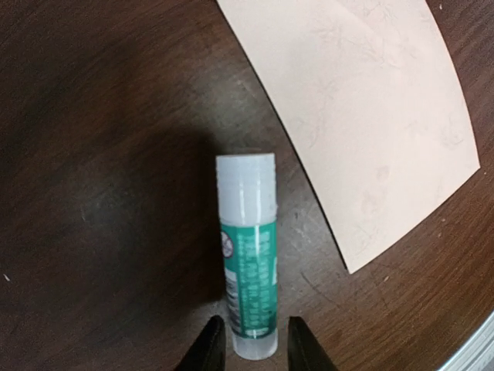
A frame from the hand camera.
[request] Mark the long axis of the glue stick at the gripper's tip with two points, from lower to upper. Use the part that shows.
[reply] column 256, row 359 and column 244, row 155
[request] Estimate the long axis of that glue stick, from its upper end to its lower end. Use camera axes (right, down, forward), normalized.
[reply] x=0.05, y=0.98, z=0.17
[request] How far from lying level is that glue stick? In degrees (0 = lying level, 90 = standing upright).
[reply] 0 degrees.
